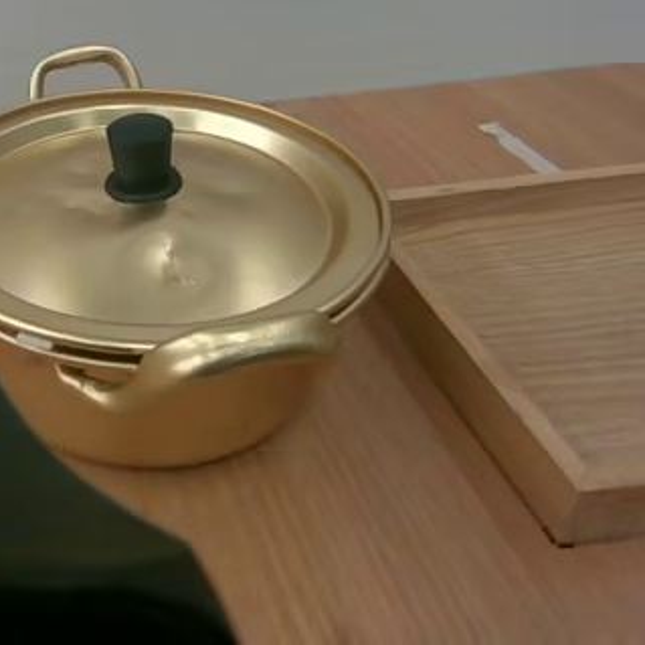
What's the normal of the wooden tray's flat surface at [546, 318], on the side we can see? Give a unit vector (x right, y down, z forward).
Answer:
x=0.13, y=-0.75, z=-0.65
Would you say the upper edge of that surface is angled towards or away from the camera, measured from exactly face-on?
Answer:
away
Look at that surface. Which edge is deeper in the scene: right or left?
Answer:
right
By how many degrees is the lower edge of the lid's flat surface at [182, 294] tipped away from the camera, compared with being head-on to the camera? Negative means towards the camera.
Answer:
-51
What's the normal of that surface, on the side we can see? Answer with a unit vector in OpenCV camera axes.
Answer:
x=0.14, y=-0.76, z=-0.64
